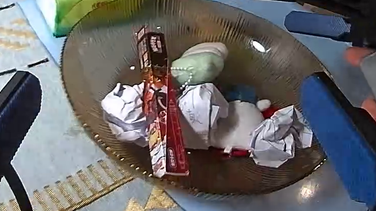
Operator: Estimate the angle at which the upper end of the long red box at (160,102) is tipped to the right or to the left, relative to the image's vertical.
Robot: 8 deg to the left
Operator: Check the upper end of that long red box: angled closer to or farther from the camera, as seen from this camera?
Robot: farther from the camera
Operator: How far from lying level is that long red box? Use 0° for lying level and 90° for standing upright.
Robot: 3 deg
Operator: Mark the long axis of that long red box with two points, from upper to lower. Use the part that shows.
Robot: (149,26) and (171,178)
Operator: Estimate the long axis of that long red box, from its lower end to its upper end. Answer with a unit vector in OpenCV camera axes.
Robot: [-0.17, -0.77, 0.61]
